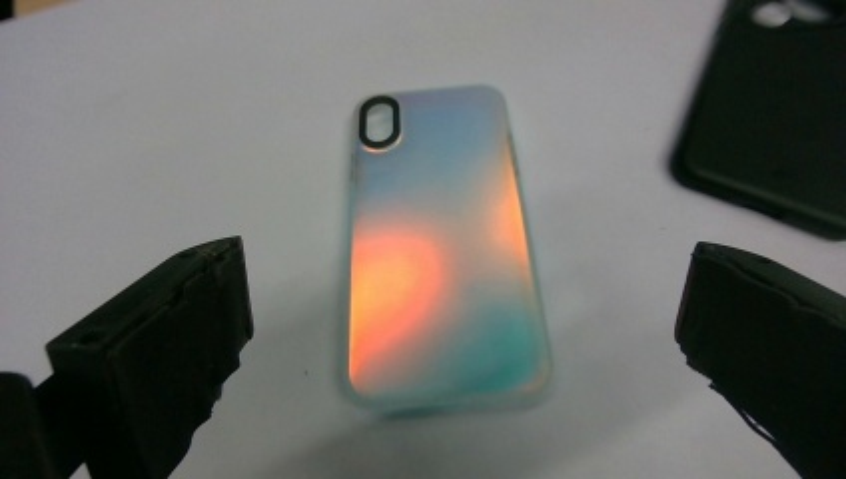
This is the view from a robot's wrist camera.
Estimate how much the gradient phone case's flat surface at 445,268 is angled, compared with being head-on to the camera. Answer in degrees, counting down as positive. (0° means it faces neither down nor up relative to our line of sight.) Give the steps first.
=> Normal (right, down, forward): (-0.06, -0.44, -0.90)
Result: -22
